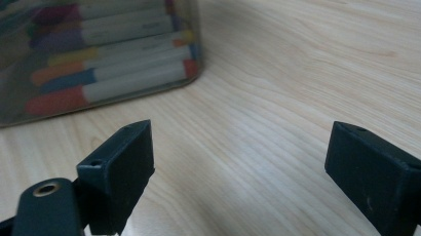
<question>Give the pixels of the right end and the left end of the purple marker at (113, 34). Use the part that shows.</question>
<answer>(180, 21) and (32, 49)</answer>
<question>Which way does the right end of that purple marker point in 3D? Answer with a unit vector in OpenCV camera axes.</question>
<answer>x=0.97, y=-0.22, z=0.05</answer>
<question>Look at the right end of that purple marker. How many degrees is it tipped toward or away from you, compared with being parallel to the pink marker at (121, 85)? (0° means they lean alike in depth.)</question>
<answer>0 degrees.</answer>
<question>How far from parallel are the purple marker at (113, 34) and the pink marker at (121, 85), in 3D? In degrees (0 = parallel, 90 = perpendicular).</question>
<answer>3 degrees.</answer>
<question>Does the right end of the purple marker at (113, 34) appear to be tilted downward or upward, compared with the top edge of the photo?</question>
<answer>Up.</answer>
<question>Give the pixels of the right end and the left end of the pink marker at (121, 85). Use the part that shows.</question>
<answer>(197, 66) and (26, 111)</answer>
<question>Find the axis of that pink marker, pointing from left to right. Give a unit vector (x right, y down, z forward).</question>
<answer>x=0.96, y=-0.26, z=0.03</answer>
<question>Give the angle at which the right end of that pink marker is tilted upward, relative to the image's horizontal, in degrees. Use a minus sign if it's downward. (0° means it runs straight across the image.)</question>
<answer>15</answer>
